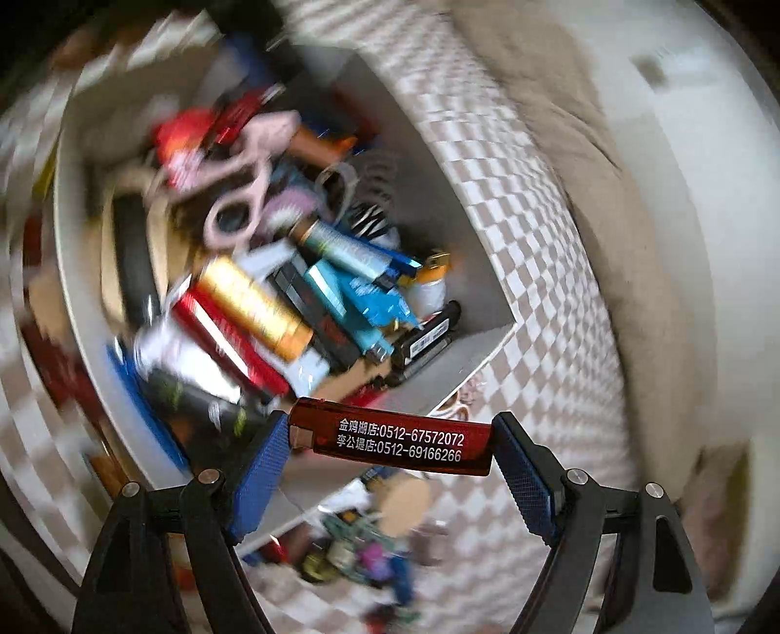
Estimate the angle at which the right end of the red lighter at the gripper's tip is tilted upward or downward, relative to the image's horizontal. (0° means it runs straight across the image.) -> 11° down
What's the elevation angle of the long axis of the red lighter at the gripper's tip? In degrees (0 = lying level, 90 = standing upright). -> 33°
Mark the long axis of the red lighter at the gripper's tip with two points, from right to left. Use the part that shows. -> (x=492, y=455) and (x=288, y=416)
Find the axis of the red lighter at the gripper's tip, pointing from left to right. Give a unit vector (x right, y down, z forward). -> (0.98, 0.18, -0.06)
